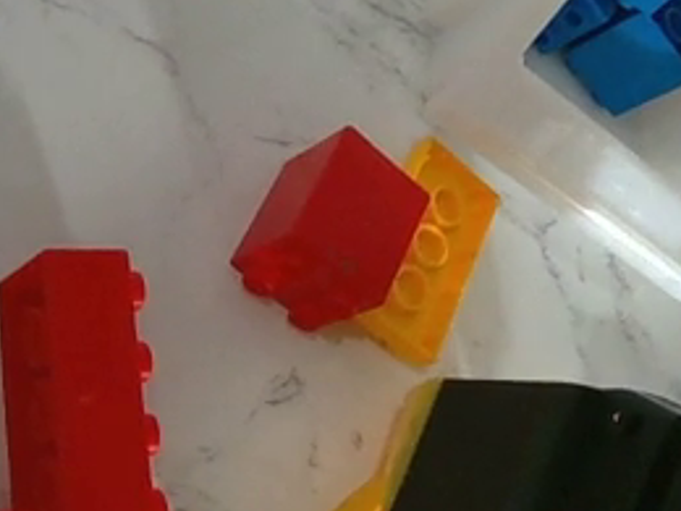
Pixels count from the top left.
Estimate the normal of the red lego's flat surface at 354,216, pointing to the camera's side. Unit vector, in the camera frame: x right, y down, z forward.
(0.55, -0.26, -0.79)

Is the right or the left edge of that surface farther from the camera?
Right

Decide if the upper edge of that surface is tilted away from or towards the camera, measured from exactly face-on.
Away

